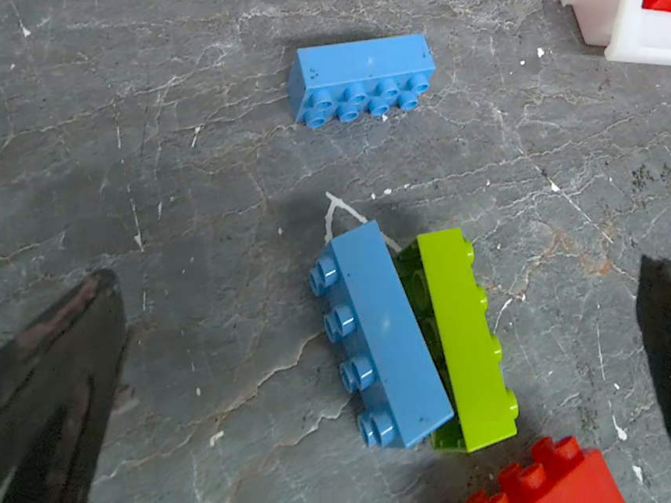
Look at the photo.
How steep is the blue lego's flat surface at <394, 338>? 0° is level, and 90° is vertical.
1 degree
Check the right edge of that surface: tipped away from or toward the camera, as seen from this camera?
Away
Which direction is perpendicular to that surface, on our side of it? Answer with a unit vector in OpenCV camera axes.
[0.19, -0.23, -0.95]
